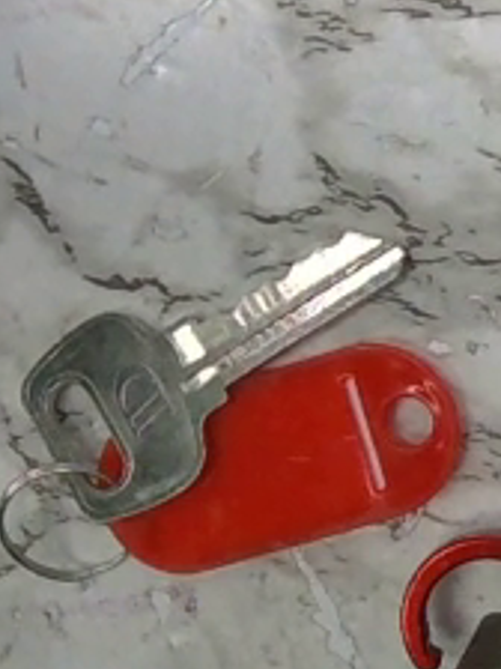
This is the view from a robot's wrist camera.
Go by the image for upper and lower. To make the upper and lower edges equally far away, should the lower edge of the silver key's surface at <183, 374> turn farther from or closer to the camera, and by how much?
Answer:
0°
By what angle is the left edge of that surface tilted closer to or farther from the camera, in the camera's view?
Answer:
farther by 26°
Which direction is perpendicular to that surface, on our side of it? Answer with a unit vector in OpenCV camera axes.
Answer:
[-0.39, -0.03, -0.92]
